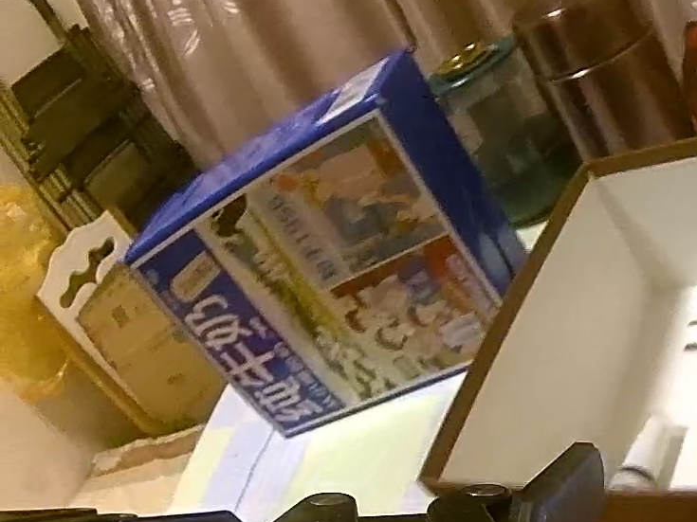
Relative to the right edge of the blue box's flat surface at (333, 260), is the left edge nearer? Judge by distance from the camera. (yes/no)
no
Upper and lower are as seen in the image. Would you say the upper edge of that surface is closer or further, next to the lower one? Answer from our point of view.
closer
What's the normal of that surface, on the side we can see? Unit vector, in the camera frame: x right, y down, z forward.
(-0.26, 0.59, -0.77)
